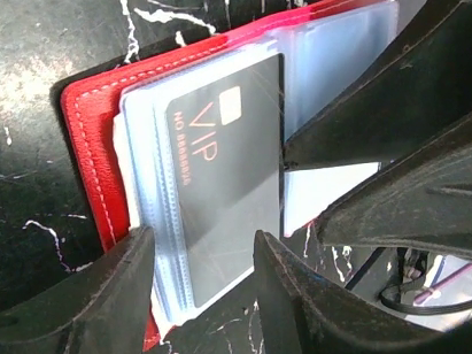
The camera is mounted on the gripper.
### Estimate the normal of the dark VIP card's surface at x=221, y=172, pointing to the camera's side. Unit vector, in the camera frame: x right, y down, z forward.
[0.73, 0.31, -0.61]

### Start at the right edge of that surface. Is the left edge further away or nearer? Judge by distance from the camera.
nearer

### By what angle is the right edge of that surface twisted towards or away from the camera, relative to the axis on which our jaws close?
away by 44 deg

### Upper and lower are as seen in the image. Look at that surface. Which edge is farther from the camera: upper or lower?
lower

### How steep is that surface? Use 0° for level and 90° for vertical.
2 deg

